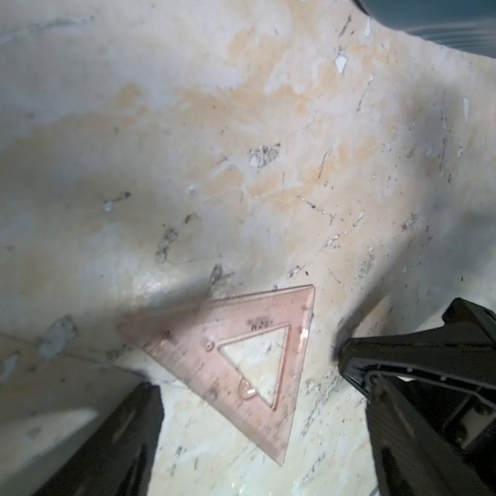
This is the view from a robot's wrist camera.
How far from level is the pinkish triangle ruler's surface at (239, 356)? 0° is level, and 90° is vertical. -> 0°
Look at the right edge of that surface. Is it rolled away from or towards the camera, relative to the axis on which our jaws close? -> away
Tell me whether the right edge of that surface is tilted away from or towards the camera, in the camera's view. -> away
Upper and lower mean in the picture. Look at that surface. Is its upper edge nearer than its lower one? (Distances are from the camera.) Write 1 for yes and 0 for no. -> 1
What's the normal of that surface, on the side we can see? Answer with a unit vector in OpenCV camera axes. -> (0.60, 0.27, -0.76)
